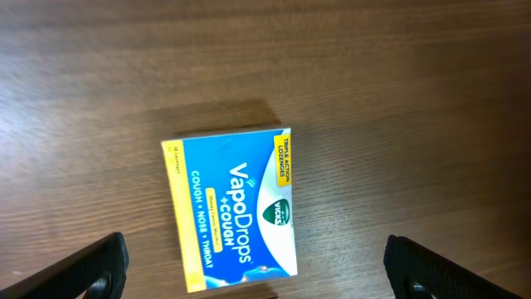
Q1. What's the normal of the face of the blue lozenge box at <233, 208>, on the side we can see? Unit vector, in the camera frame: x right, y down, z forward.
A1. x=0.18, y=0.22, z=-0.96

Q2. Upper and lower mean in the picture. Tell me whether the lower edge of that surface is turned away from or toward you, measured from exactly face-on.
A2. away from me

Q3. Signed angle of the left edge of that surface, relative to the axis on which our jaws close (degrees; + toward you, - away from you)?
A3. 10

